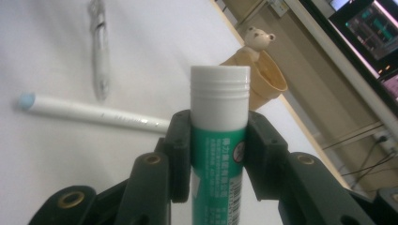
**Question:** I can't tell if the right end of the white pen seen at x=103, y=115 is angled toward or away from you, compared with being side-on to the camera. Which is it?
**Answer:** away from me

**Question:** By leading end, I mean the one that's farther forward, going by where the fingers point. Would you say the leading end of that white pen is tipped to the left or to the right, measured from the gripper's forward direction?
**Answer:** to the right

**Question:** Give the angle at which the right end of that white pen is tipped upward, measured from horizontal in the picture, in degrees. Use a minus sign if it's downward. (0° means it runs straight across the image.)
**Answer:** -10

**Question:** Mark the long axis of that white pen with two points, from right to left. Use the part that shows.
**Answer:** x=168, y=127 and x=18, y=101

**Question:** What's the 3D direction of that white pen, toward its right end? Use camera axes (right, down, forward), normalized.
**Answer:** [0.78, 0.19, 0.59]

